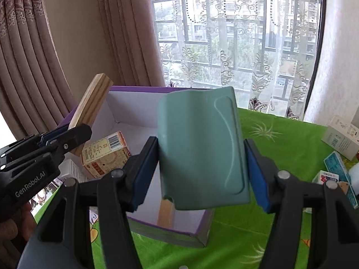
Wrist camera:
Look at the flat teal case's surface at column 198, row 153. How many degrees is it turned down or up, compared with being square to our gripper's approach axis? 37 degrees up
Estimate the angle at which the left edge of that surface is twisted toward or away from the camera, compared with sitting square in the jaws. 4 degrees away
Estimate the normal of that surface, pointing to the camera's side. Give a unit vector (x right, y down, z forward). [-0.19, -0.18, -0.97]
